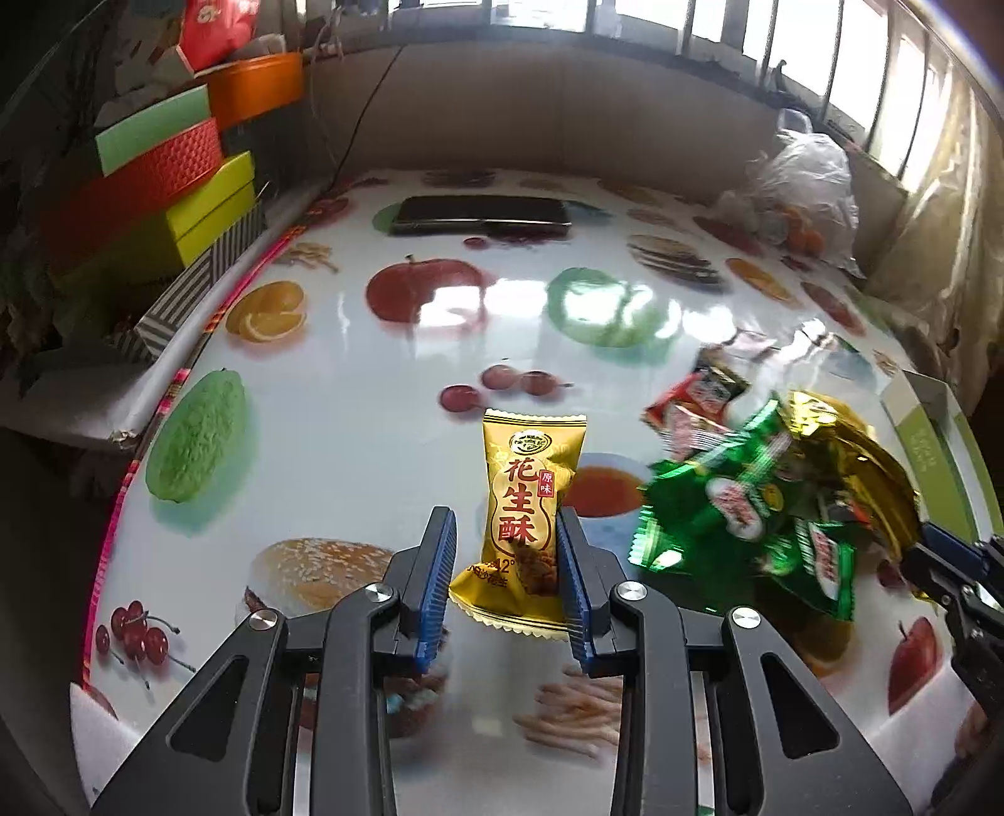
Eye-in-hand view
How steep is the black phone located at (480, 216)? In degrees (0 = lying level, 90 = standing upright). 0°
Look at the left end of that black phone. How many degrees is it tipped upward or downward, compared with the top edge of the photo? 2° up
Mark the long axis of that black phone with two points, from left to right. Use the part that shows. (388, 216) and (571, 223)
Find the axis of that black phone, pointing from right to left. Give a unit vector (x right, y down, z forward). [-1.00, -0.07, 0.00]
